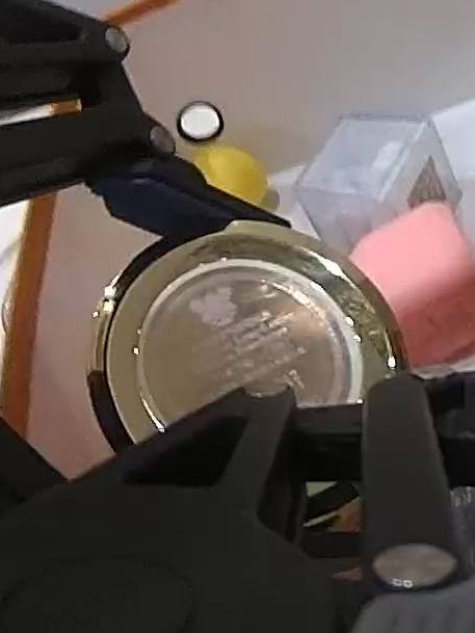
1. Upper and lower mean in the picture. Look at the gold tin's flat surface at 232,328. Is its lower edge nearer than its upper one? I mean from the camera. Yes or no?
Yes
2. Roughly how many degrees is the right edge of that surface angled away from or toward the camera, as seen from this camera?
2° away
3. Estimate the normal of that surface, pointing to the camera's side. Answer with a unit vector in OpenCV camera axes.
[0.05, -0.37, -0.93]
